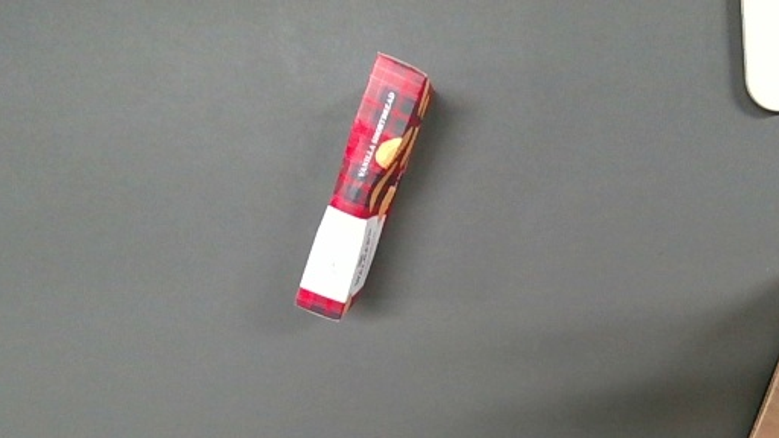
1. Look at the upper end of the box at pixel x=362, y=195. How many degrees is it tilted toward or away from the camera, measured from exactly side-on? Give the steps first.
Ends: upper x=404, y=63; lower x=324, y=316
Axis, lower to upper (right, down, forward): [0.33, -0.94, -0.10]
Result: Toward by 5°.
